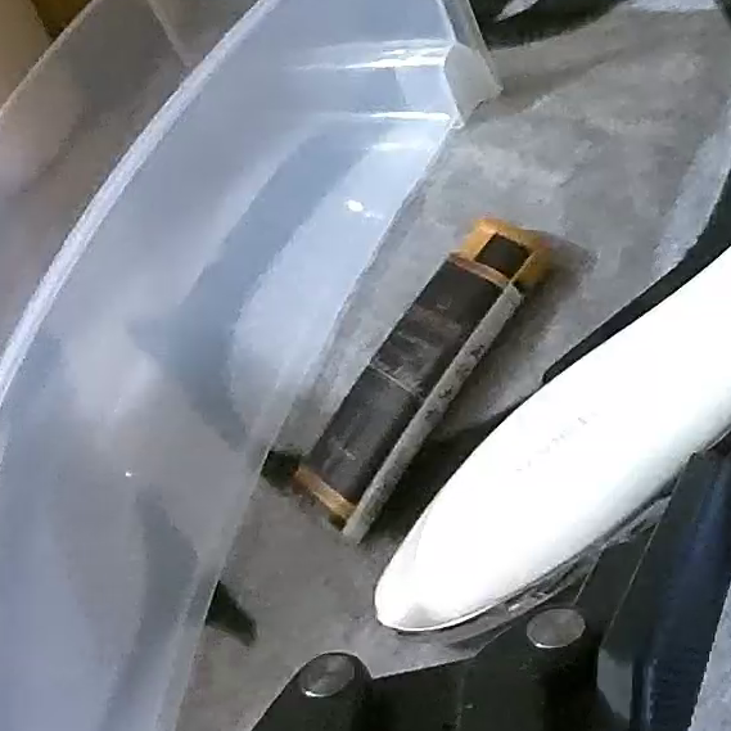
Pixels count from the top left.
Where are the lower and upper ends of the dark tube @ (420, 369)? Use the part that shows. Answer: (322, 521) and (529, 222)
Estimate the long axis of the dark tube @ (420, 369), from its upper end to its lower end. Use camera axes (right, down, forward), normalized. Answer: [-0.61, 0.79, -0.11]
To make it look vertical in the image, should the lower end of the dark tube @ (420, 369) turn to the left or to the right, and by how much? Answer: Turn it right by 35 degrees
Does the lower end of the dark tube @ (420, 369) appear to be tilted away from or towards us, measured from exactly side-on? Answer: Towards
